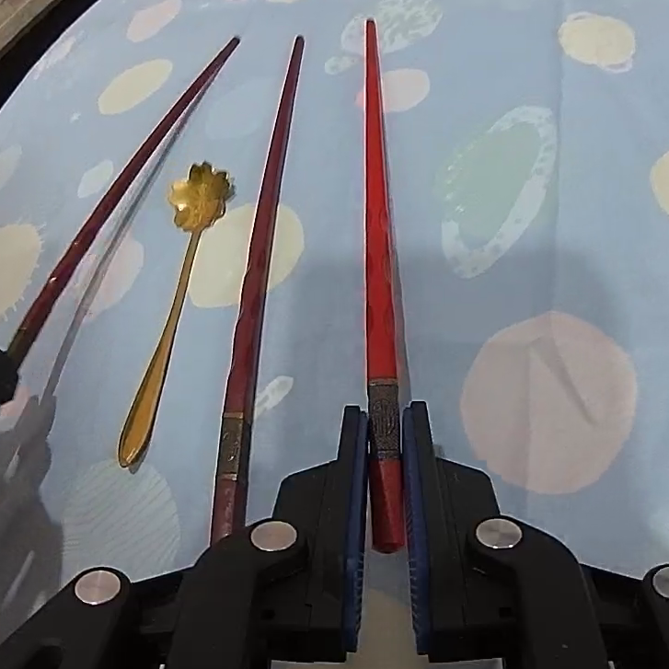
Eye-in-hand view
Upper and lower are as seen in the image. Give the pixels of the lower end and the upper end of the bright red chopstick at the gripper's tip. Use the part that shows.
column 391, row 552 and column 370, row 19
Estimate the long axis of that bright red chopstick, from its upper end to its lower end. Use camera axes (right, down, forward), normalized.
[-0.02, 0.80, -0.60]
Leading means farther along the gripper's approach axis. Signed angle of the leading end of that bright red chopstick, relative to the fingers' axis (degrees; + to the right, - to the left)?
-3
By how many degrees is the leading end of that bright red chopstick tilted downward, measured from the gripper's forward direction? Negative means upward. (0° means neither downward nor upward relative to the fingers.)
-33
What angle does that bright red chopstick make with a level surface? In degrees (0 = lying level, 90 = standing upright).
6°
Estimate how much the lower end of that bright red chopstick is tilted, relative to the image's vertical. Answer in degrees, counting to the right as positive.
2
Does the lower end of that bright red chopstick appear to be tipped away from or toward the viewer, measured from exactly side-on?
toward
